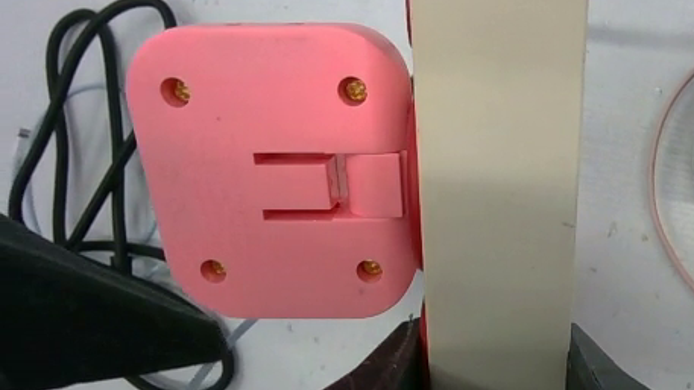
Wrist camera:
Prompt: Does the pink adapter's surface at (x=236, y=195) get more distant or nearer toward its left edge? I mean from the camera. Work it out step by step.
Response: Normal (right, down, forward): [-0.24, 0.32, -0.92]
Result: more distant

